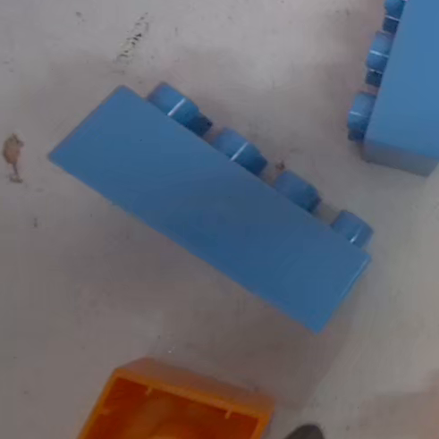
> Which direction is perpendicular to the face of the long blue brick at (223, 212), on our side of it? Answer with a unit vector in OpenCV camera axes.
x=-0.17, y=-0.07, z=-0.98
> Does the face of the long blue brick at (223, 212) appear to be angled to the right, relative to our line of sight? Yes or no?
no
